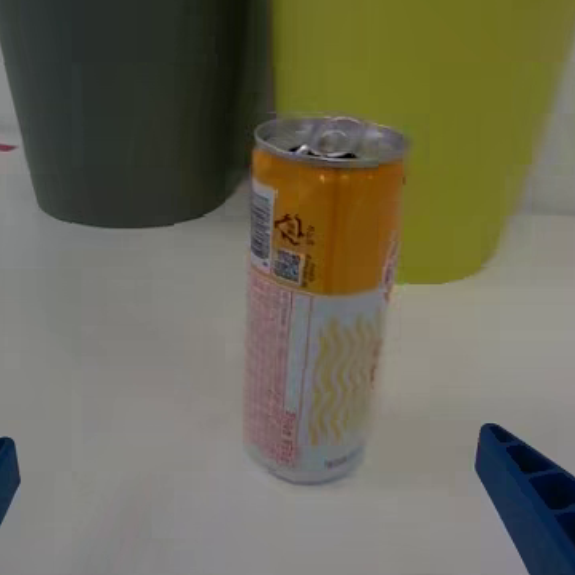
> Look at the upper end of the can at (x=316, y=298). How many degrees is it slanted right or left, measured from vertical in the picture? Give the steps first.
Ends: upper (x=329, y=116); lower (x=303, y=482)
Result: right by 4 degrees
